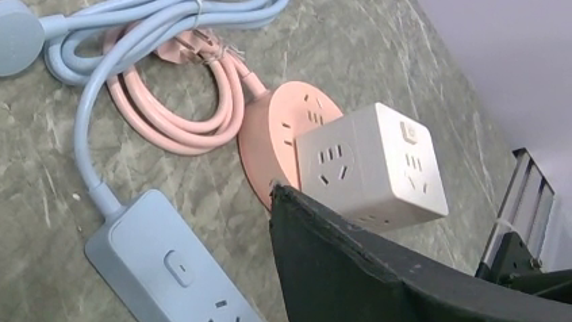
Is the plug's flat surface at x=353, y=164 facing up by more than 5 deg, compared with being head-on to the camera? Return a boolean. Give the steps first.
Normal (right, down, forward): [-0.65, -0.24, -0.72]
Result: True
